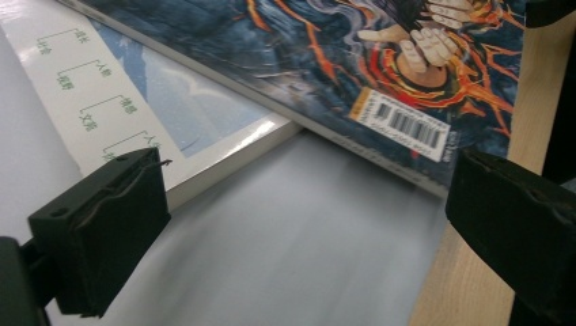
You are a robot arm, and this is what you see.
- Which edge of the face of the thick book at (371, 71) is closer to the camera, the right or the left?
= left
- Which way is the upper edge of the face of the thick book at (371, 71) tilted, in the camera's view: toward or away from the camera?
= away
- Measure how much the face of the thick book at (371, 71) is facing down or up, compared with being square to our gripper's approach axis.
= 44 degrees up
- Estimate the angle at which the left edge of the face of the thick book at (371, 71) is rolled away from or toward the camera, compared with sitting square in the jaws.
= 7 degrees toward
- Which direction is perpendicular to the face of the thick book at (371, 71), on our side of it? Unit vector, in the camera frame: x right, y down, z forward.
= (0.12, -0.43, -0.89)
